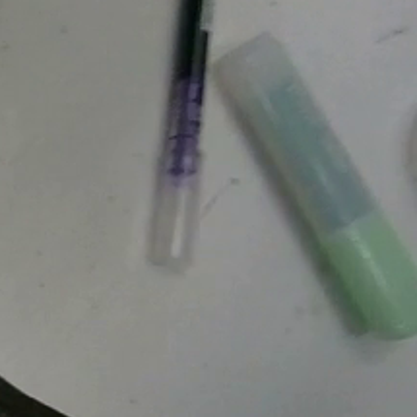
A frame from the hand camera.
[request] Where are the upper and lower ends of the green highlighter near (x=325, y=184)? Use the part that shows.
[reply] (x=243, y=45) and (x=414, y=335)
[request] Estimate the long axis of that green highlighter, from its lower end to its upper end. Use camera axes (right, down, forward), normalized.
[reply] [-0.46, -0.87, -0.16]
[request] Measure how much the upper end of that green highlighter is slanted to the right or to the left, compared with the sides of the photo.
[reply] To the left by 31°
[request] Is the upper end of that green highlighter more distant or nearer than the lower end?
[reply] Nearer
